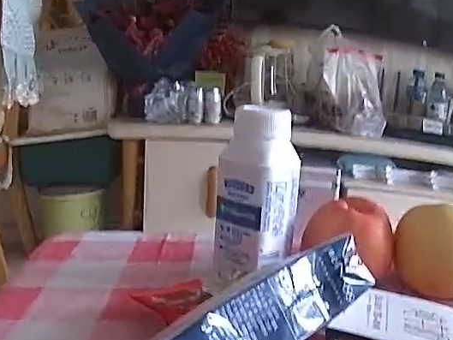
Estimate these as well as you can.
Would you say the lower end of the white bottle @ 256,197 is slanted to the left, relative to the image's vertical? Yep.
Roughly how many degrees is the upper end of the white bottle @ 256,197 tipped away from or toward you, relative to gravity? Away from me by 3 degrees.
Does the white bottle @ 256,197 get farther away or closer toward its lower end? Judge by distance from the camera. Farther away.
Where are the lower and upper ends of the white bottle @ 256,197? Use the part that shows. 242,289 and 270,105
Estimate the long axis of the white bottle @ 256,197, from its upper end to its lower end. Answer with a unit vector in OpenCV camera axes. [-0.13, 0.98, 0.14]
